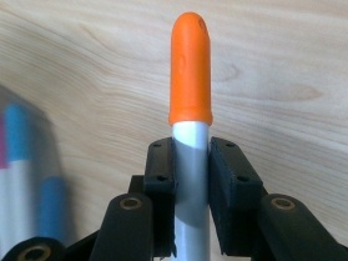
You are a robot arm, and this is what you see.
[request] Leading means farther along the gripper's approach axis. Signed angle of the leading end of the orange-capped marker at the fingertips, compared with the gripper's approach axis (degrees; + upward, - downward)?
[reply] 66
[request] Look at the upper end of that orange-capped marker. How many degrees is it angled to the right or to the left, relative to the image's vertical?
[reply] 0 degrees.
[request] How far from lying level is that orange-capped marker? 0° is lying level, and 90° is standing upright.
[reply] 5 degrees.
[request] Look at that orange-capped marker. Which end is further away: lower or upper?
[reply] Upper.
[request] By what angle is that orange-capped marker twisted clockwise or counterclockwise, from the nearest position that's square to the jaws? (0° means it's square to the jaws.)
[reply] 0 degrees.
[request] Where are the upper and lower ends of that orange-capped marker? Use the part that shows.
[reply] x=191, y=12 and x=191, y=124
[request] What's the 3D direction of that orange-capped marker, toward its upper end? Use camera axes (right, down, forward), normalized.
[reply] [0.00, -0.98, 0.18]
